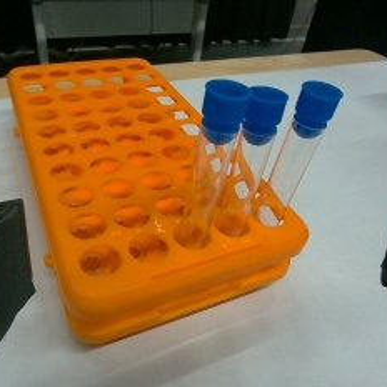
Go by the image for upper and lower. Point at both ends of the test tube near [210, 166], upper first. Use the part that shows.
[233, 81] and [189, 248]
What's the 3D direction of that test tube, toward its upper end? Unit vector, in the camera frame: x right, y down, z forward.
[0.16, -0.69, -0.71]
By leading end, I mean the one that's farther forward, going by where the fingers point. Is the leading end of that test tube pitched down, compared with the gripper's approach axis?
Yes
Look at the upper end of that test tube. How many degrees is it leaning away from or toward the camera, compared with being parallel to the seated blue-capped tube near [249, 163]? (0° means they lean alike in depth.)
Toward the camera by 2 degrees
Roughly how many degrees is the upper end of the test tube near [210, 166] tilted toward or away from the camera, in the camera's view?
Toward the camera by 43 degrees
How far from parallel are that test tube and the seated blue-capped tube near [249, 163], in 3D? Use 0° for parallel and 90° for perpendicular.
3 degrees
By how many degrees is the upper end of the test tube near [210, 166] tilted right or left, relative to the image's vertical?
Right by 15 degrees
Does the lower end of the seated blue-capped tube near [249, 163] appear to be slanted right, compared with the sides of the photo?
No
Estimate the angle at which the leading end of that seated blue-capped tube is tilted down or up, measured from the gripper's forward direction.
Down by 63 degrees
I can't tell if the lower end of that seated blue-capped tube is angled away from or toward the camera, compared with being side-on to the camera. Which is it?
Away from the camera
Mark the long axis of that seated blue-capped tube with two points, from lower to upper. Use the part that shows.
[226, 234] and [273, 88]
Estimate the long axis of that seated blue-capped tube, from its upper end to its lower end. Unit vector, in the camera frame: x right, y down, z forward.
[-0.14, 0.72, 0.68]
